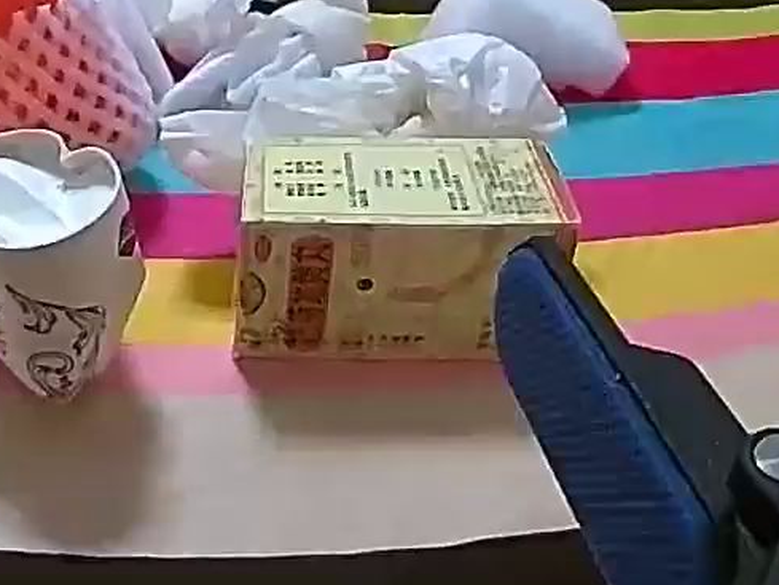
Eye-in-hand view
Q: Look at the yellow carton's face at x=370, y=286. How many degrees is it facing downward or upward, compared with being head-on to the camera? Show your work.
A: Normal (right, down, forward): (0.10, 0.60, -0.79)
Result: Down by 37°
